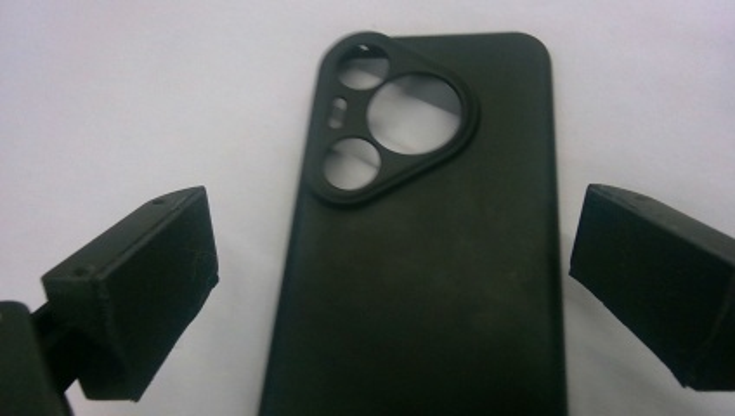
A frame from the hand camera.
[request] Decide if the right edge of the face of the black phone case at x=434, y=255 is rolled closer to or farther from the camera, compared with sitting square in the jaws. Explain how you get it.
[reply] Normal (right, down, forward): [-0.16, -0.32, -0.94]
Line between the fingertips: [1.00, 0.01, 0.01]
Result: Closer
